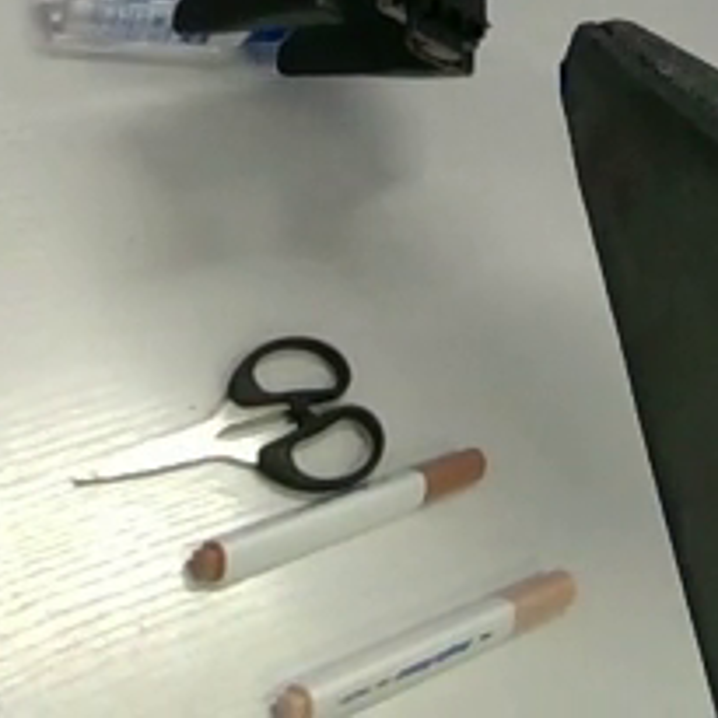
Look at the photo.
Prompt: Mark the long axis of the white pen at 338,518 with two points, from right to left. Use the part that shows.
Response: 486,461 and 188,575

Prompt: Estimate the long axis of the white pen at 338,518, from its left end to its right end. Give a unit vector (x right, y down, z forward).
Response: (0.81, -0.26, 0.52)

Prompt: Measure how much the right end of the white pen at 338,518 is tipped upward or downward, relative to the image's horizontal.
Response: up by 21 deg

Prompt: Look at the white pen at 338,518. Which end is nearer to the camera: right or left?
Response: left

